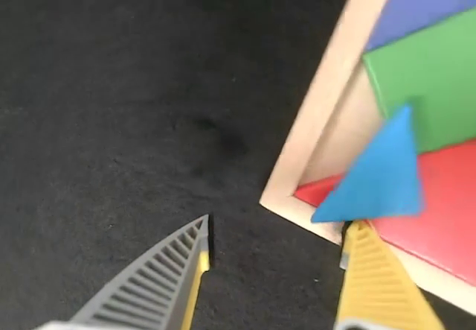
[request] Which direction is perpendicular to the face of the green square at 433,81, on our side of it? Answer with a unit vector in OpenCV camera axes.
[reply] [-0.29, 0.26, -0.92]
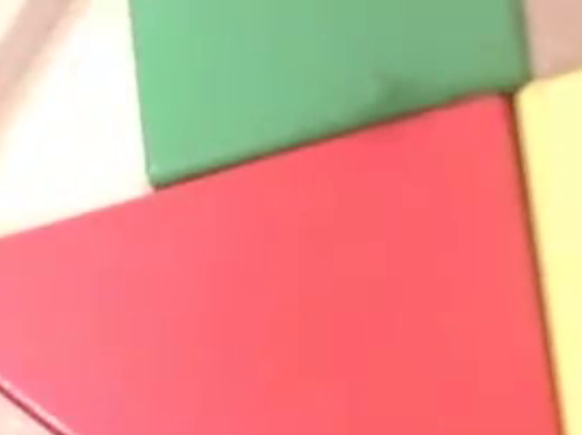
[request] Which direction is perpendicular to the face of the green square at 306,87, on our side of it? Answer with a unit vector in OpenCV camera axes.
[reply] [-0.15, -0.31, -0.94]
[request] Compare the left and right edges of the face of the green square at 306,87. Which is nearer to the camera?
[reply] right
